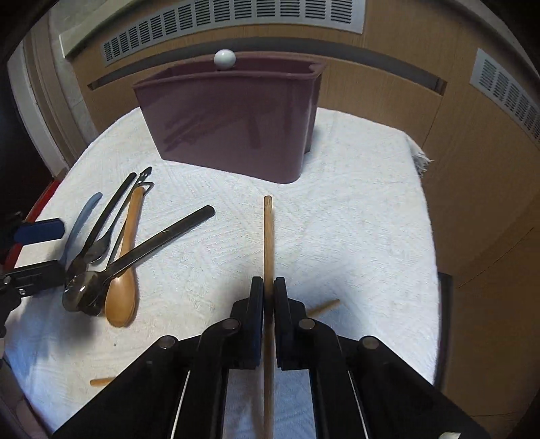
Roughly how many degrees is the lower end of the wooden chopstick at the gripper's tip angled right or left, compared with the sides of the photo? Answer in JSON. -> {"direction": "none", "degrees": 0}
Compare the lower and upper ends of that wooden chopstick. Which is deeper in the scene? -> upper
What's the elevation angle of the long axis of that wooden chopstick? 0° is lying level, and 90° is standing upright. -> 0°
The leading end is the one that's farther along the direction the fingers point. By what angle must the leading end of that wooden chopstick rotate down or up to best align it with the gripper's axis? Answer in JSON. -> {"turn": "down", "degrees": 42}
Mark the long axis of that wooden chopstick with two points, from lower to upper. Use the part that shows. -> (268,438) and (269,195)
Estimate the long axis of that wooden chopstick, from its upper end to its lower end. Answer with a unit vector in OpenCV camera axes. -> (0.00, 0.81, -0.59)
